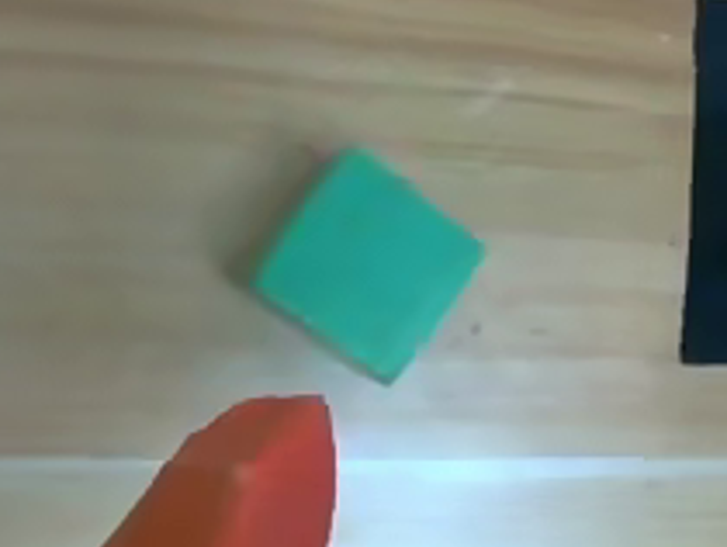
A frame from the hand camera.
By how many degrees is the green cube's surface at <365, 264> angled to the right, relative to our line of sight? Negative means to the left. 9
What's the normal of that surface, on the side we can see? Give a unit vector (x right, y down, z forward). x=0.16, y=-0.02, z=-0.99
